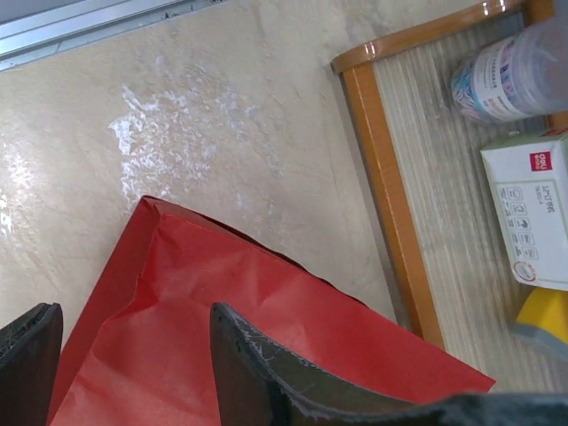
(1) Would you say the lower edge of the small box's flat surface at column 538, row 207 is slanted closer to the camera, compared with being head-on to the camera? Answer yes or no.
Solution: No
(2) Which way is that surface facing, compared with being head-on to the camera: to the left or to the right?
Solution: Left
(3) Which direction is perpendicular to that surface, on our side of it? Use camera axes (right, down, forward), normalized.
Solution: (-0.82, 0.36, -0.45)
